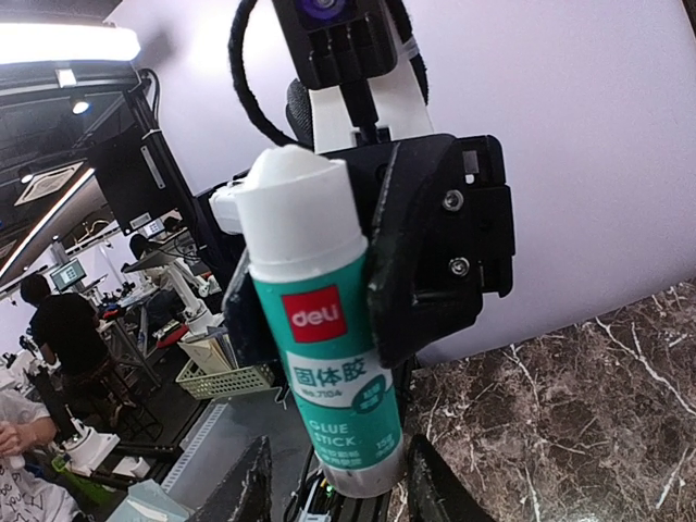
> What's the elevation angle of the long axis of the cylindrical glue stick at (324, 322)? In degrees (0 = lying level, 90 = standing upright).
78°
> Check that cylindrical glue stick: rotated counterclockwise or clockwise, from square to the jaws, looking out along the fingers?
CCW
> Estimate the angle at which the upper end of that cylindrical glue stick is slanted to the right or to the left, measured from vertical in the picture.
15° left
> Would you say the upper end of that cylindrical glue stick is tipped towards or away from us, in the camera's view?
towards
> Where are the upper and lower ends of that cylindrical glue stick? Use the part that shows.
(280, 147) and (372, 496)
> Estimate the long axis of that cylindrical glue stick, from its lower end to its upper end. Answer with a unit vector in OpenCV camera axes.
(-0.21, -0.93, -0.29)
